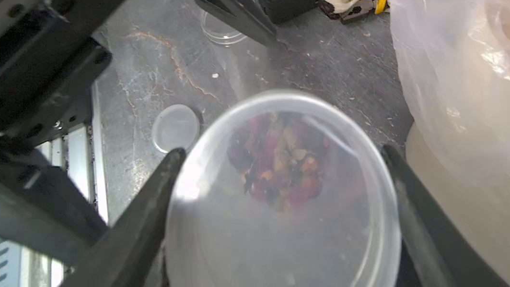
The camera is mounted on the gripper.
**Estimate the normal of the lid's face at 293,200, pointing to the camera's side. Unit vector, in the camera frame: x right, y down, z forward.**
x=-0.06, y=0.13, z=-0.99

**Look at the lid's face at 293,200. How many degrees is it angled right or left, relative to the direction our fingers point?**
right by 2°

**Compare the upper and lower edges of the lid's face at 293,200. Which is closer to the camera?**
upper

